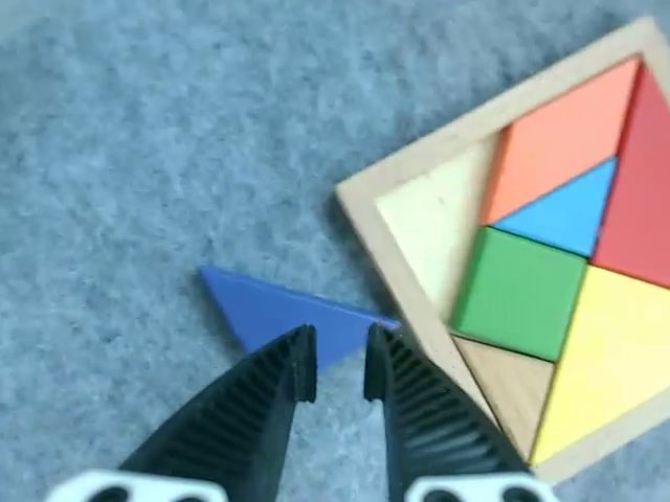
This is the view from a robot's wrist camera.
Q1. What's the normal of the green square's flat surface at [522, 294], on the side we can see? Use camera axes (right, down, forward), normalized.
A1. x=0.05, y=0.03, z=-1.00

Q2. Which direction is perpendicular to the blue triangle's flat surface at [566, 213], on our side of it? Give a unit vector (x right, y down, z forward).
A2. x=0.05, y=0.01, z=-1.00

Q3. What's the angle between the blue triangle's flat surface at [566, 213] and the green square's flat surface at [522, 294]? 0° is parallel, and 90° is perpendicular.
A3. 1 deg

